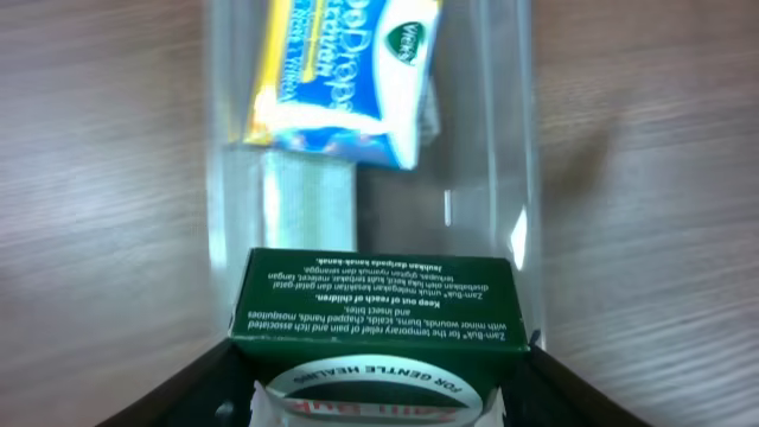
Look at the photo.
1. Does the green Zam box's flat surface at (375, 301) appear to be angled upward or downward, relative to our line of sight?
Upward.
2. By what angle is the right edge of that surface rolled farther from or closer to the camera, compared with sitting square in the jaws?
0 degrees.
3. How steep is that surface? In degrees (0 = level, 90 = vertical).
36 degrees.
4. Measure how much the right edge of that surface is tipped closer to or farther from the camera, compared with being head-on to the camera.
Closer to the camera by 1 degree.
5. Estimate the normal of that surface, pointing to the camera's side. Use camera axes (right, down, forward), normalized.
(0.00, -0.61, -0.79)
